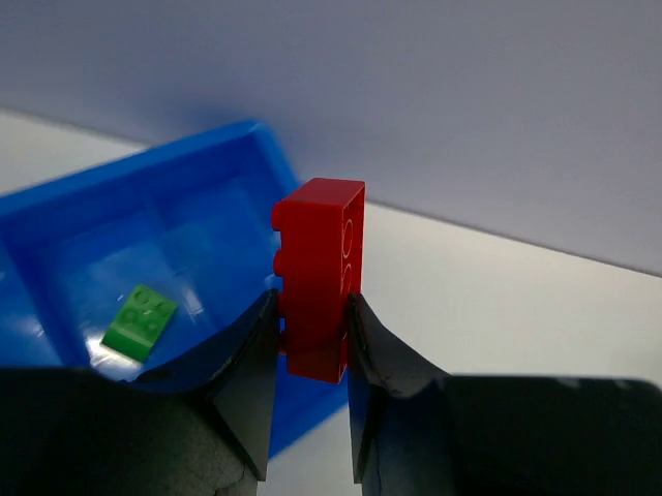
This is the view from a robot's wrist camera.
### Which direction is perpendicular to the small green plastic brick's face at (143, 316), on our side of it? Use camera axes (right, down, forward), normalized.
x=0.37, y=-0.21, z=-0.90

